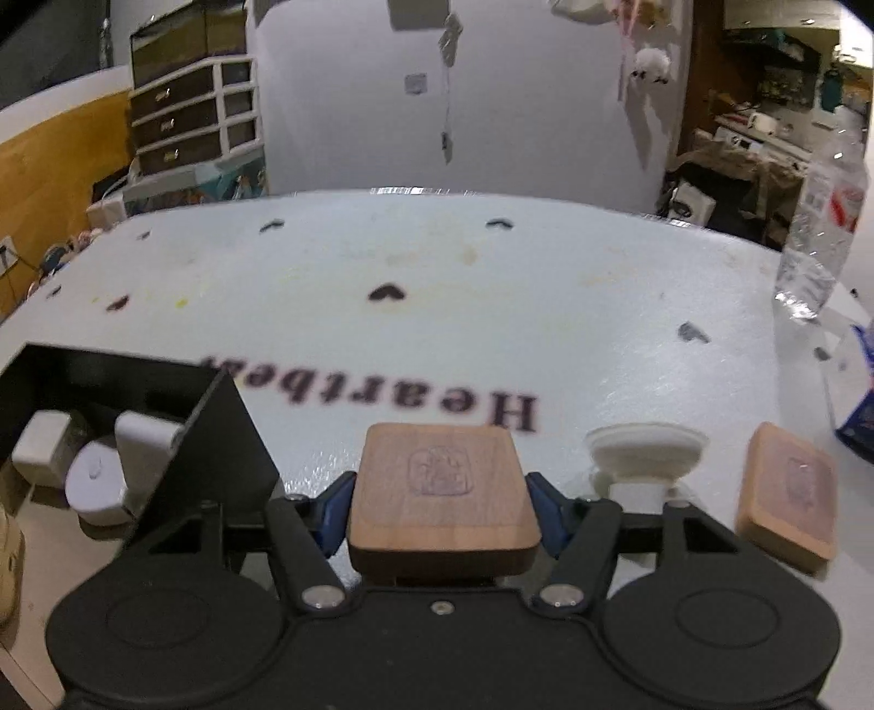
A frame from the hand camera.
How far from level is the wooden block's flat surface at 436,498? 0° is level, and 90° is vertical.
12 degrees.
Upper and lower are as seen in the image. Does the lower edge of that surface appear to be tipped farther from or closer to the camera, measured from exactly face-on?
Closer.
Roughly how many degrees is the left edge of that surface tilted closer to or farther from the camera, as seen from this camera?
Closer by 2 degrees.
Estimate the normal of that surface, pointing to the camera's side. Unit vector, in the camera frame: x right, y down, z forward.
(0.03, -0.87, -0.49)
